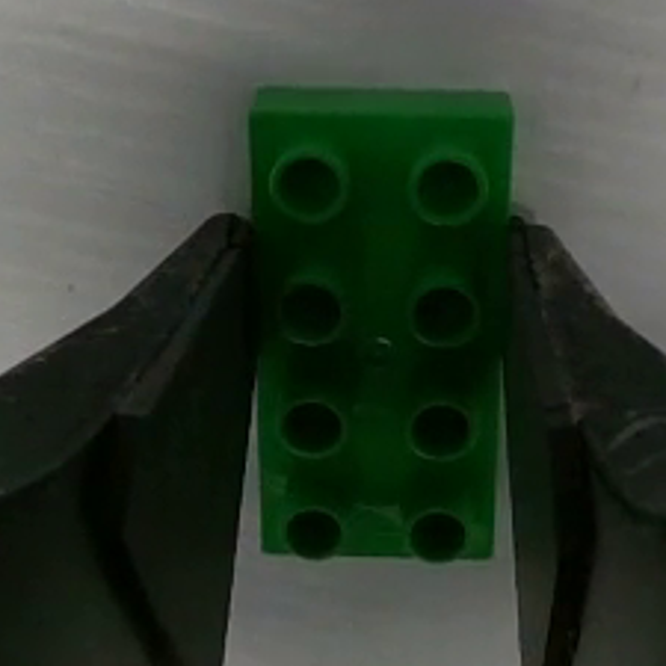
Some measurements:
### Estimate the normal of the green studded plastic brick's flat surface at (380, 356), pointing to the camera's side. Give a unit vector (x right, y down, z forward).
[-0.08, 0.46, -0.89]

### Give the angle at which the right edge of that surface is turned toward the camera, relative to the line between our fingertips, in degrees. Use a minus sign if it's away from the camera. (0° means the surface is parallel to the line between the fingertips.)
0

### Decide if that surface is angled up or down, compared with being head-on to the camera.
down

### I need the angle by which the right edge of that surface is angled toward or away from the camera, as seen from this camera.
3 degrees toward

